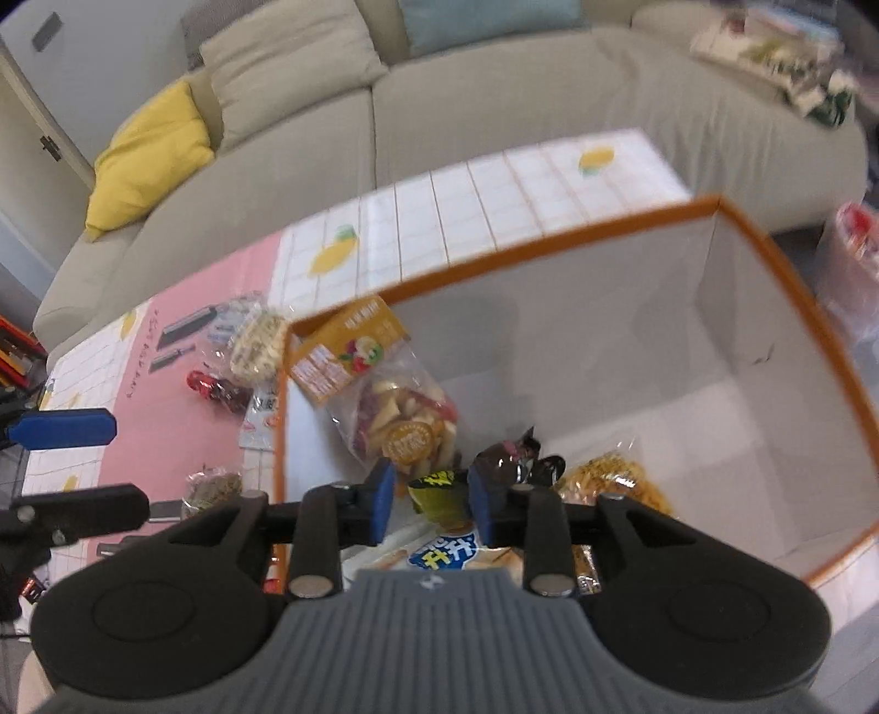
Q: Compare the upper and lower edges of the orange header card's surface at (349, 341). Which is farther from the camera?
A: The lower edge.
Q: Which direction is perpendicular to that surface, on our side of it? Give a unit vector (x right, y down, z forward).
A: [0.34, 0.32, -0.89]
